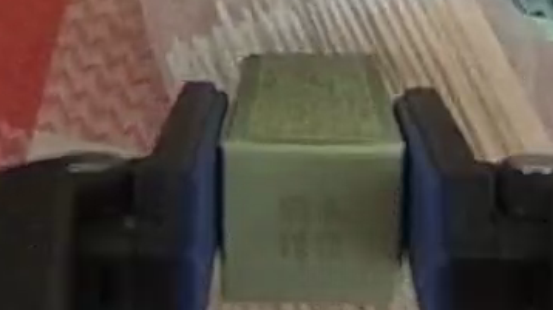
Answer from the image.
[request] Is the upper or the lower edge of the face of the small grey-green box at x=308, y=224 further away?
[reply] The lower edge.
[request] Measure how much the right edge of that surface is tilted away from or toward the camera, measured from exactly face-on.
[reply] 1 degree toward the camera.
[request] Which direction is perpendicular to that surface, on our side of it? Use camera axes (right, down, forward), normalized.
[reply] x=-0.05, y=0.48, z=-0.88
